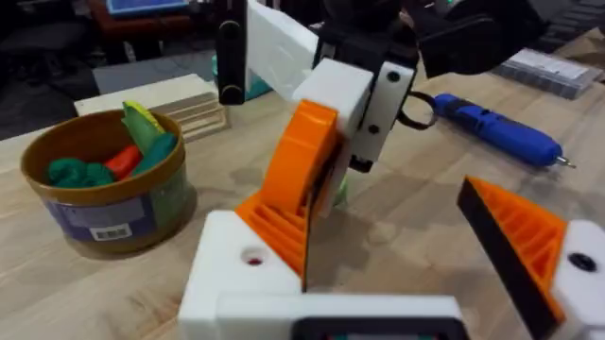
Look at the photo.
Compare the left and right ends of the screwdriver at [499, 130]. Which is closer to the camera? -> Right.
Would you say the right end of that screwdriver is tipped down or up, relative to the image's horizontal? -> Down.
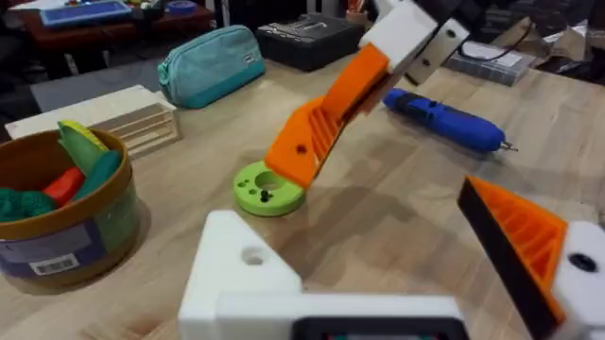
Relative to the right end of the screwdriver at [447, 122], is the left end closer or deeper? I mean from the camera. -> Deeper.
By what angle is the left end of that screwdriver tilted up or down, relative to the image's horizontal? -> 23° up.
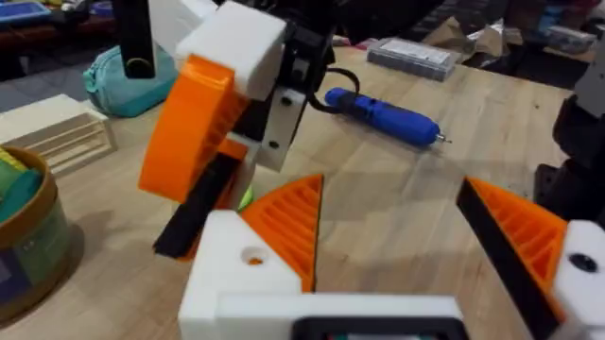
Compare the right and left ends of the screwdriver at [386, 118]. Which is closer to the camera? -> Right.
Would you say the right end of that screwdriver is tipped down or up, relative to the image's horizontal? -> Down.
